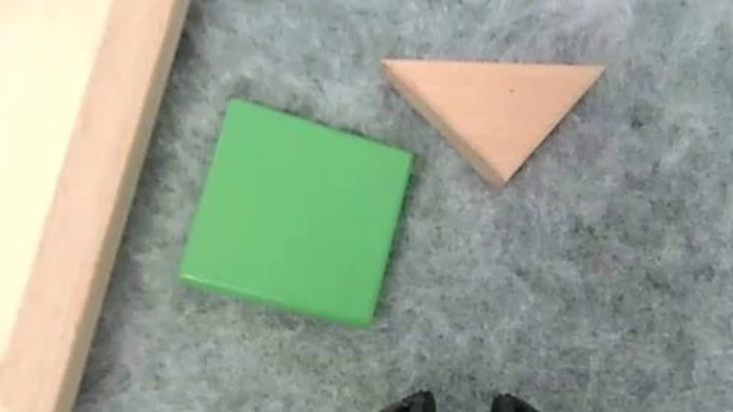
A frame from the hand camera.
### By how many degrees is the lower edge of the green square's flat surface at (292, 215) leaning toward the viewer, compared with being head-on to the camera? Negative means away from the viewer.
12

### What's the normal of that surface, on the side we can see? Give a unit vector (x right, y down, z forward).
x=0.08, y=-0.22, z=-0.97

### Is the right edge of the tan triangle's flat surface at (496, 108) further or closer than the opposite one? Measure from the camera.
Further

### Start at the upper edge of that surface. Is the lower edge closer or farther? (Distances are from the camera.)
Closer

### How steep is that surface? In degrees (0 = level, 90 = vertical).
0°

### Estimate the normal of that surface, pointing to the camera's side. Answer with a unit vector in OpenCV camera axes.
x=0.07, y=-0.21, z=-0.97

